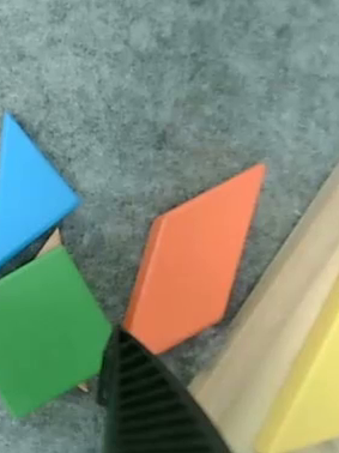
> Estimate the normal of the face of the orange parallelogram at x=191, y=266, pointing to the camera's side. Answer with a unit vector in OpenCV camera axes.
(0.36, -0.06, -0.93)
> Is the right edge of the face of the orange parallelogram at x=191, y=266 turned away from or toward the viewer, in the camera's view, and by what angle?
away by 23 deg
